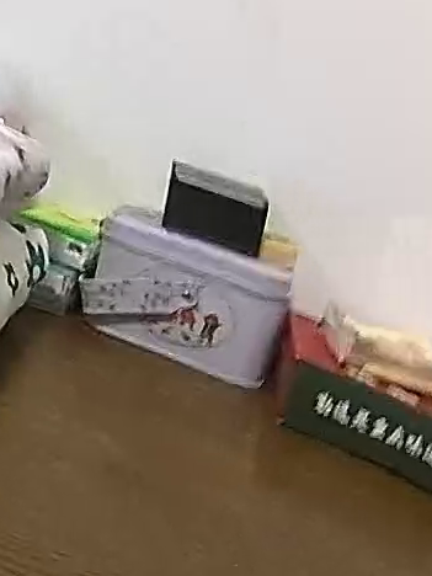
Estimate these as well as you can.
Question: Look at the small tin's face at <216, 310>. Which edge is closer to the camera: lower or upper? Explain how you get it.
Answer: Normal (right, down, forward): [0.03, 0.13, -0.99]
Result: upper

